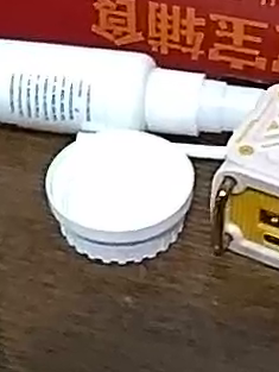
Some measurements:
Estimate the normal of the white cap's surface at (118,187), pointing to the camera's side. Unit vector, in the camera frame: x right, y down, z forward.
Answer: x=-0.06, y=-0.67, z=-0.74
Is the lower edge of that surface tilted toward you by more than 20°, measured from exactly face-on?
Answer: Yes
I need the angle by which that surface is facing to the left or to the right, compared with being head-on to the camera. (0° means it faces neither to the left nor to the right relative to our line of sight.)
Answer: 6° left
